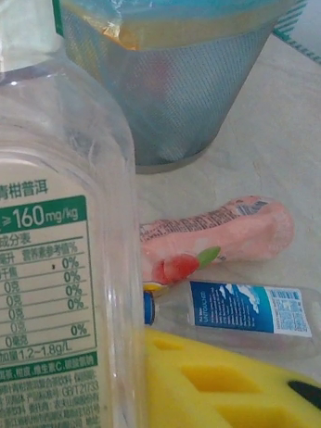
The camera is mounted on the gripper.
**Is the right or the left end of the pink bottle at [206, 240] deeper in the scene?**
The right end

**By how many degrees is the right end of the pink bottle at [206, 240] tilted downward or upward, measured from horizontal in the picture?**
Upward by 17 degrees

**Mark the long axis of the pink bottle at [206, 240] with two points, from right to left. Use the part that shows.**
[290, 215] and [135, 263]

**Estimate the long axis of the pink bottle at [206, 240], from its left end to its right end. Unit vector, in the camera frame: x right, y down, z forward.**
(0.87, -0.28, 0.41)

